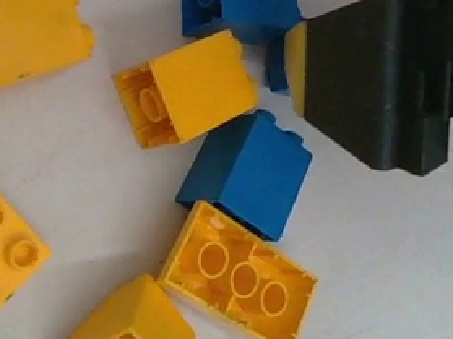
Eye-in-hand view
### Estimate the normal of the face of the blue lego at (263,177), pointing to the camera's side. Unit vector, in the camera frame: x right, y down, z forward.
[0.54, -0.02, -0.84]

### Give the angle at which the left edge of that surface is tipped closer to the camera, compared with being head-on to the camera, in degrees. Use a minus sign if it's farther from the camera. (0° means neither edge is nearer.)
36

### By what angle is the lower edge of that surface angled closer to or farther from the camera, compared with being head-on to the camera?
closer by 1 degree

